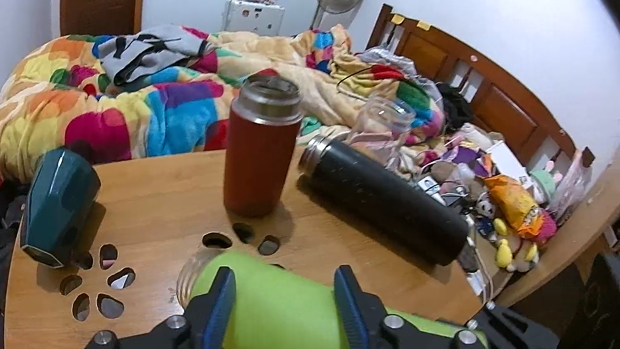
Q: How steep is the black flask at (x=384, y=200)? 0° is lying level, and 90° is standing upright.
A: 2°
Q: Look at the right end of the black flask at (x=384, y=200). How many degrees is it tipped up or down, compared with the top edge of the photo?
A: 33° down
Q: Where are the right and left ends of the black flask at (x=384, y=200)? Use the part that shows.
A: (x=461, y=253) and (x=303, y=151)
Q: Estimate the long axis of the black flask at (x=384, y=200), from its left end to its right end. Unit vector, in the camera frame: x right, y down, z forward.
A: [0.84, 0.51, -0.19]
